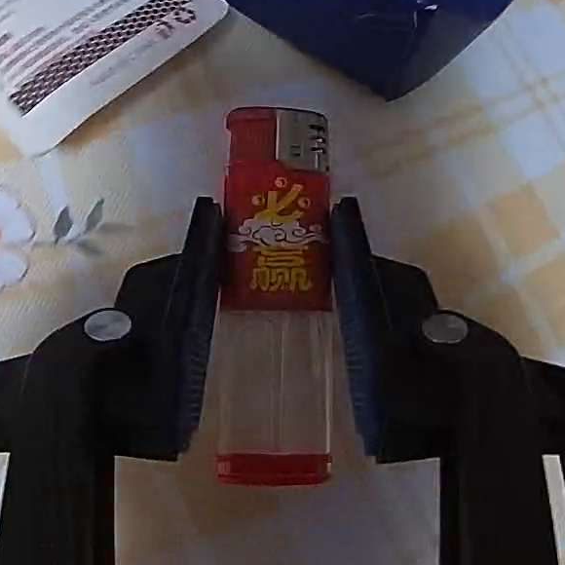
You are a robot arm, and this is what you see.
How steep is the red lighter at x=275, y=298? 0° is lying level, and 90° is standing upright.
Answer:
5 degrees
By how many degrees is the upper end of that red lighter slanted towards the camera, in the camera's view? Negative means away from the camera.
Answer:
-8
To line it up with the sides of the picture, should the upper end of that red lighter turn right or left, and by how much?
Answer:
turn it 3 degrees left
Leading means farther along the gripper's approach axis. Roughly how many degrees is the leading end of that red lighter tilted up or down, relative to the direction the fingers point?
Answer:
44 degrees up
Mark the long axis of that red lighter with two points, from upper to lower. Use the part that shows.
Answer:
x=284, y=108 and x=266, y=485
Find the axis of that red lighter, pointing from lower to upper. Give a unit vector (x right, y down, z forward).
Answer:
x=0.04, y=-0.99, z=0.16
